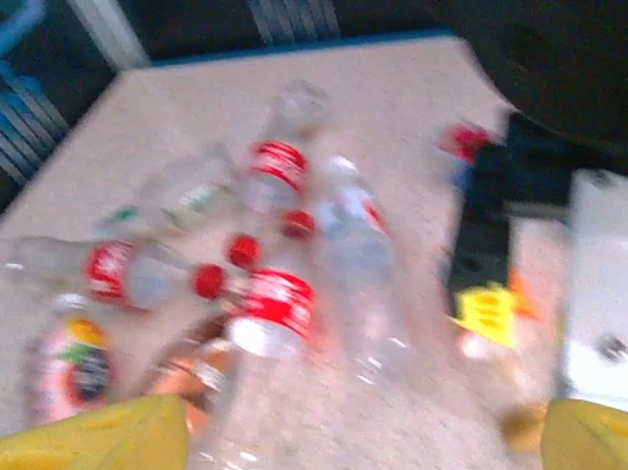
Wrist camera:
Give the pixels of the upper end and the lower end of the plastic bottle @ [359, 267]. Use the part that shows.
[337, 156] and [382, 381]
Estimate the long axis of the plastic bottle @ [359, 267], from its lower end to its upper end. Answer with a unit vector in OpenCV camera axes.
(-0.11, -0.78, 0.61)
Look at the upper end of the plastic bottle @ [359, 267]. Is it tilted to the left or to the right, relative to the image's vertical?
to the left
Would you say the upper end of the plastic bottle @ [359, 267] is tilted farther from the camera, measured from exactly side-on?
yes
